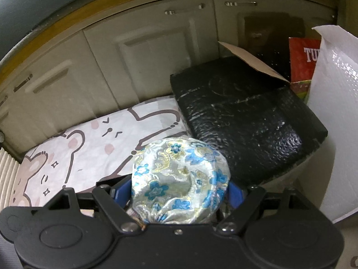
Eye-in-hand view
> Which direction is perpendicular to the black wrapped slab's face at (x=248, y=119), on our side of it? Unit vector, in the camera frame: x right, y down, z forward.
(-0.28, -0.59, -0.76)
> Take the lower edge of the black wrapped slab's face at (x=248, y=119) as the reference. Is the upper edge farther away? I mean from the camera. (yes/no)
Yes
